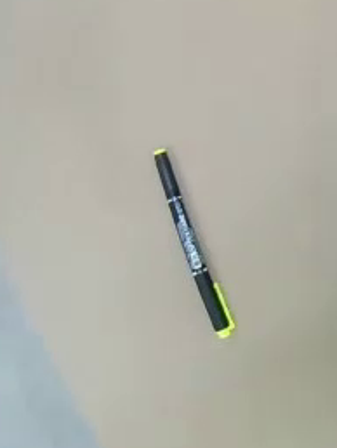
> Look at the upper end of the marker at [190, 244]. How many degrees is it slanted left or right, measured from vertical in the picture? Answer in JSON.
{"direction": "left", "degrees": 21}
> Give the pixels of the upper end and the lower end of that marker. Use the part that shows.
[157, 150] and [227, 336]
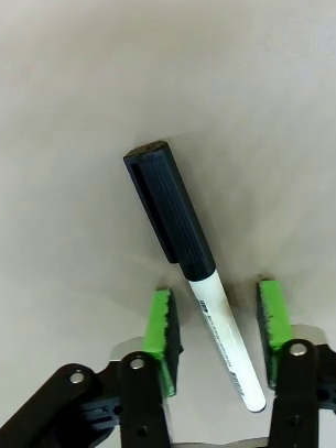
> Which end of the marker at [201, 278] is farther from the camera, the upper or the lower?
The lower end.
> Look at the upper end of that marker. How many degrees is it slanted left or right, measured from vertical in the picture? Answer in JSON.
{"direction": "left", "degrees": 24}
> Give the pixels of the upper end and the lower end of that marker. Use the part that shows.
[142, 145] and [261, 410]
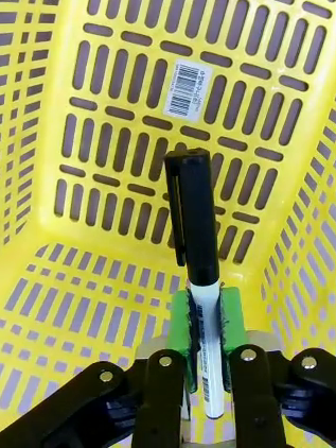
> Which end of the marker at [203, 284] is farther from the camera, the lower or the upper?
The lower end.
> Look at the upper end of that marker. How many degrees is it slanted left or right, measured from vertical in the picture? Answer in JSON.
{"direction": "left", "degrees": 6}
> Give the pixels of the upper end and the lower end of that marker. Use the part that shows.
[187, 149] and [217, 418]
